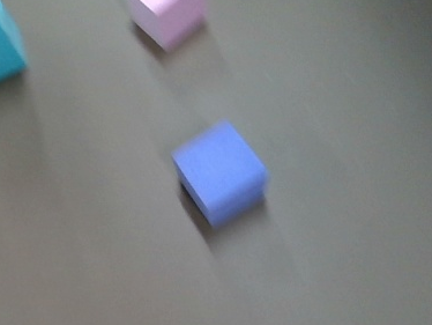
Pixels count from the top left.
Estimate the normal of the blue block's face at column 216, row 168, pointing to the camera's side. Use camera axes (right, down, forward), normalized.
[-0.05, -0.40, -0.91]

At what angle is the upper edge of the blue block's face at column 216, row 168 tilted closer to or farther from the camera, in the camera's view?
Farther by 23 deg

